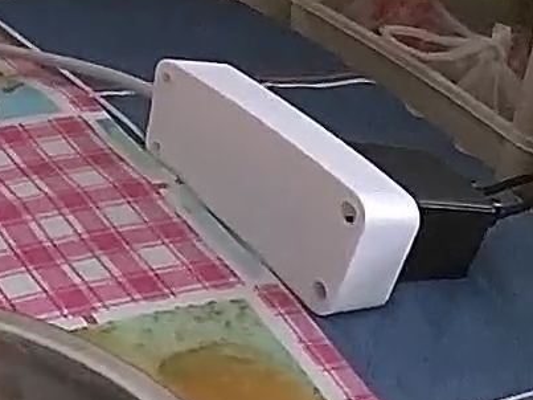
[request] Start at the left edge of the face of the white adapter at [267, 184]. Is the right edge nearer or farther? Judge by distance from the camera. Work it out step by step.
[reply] Normal (right, down, forward): (-0.74, 0.05, -0.67)
Result: nearer
